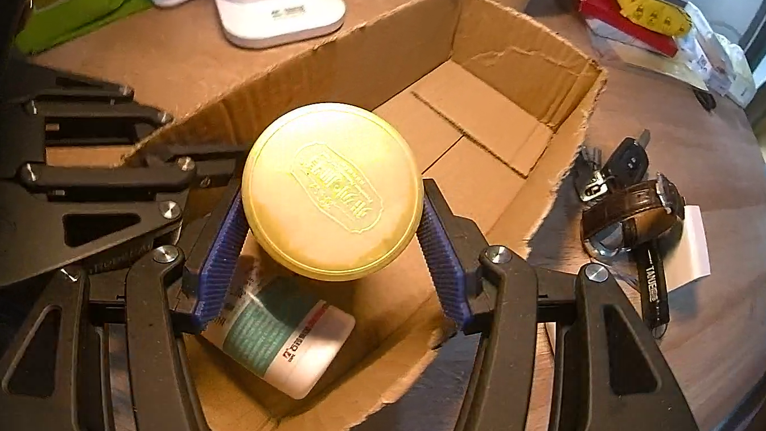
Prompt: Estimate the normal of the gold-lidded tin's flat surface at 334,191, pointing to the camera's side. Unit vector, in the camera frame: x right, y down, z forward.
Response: (0.17, -0.11, -0.98)

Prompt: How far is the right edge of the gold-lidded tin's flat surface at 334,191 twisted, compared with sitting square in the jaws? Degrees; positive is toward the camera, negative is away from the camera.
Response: -1

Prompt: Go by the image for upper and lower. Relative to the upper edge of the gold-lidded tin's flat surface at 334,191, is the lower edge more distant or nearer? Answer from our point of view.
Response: Nearer

